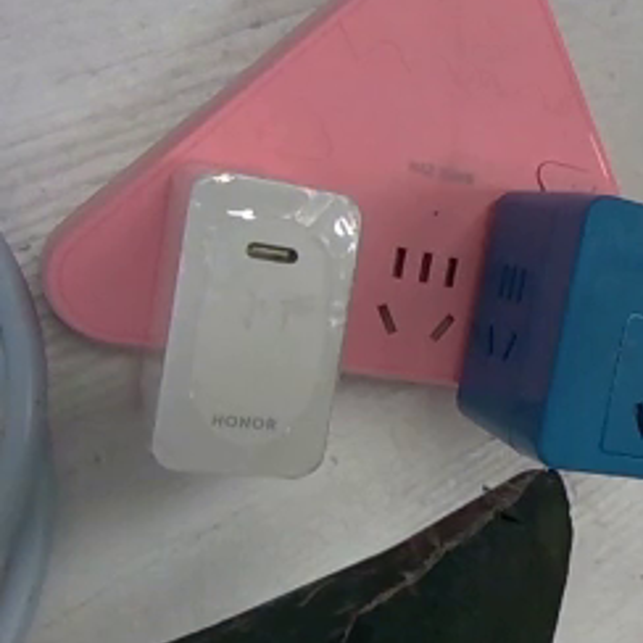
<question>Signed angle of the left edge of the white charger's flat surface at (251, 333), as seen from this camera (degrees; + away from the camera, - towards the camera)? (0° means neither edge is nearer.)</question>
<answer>-4</answer>
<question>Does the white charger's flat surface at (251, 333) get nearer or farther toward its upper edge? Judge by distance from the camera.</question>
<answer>Nearer.</answer>
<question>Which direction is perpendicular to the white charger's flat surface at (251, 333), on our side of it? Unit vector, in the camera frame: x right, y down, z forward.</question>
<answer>[0.12, 0.13, -0.98]</answer>
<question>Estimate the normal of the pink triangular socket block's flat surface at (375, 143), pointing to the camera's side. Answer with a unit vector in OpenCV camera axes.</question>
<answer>[0.14, 0.12, -0.98]</answer>
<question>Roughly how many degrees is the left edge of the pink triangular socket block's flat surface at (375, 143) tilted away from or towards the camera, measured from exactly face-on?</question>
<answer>Towards the camera by 11°.</answer>
